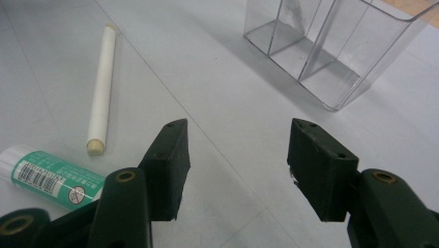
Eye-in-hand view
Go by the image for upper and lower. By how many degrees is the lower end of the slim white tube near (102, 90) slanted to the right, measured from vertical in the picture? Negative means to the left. -6
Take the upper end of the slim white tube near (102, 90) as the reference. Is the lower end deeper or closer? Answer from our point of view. Closer
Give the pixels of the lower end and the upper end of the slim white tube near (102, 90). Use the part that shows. (95, 154) and (109, 24)
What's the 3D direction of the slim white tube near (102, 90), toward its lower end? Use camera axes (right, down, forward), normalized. [0.20, 0.82, -0.53]
